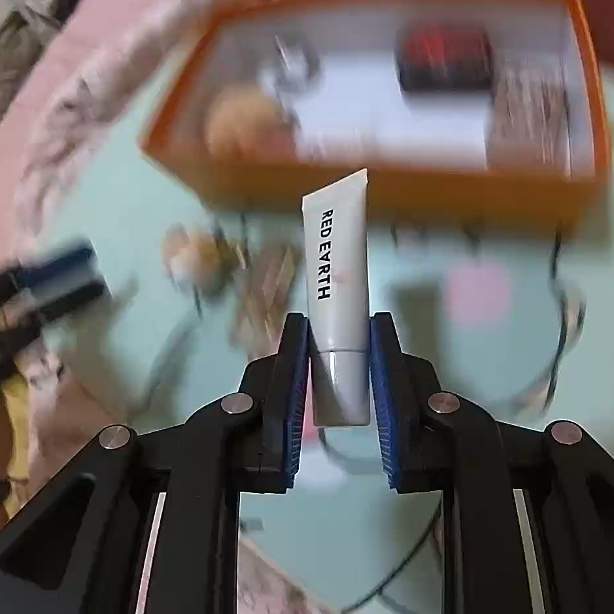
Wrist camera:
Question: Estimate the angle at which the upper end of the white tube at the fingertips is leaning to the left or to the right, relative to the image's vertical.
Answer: left by 1°

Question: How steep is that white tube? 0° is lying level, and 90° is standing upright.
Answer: 6°

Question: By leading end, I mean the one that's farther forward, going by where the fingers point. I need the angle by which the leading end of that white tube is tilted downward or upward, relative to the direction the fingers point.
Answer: up by 45°

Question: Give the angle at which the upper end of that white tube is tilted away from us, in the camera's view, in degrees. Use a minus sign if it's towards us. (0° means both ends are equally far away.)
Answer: 21

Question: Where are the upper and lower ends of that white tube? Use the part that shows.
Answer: <335, 169> and <341, 426>

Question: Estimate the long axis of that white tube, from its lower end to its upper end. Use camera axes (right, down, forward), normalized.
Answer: [0.01, -0.95, 0.31]

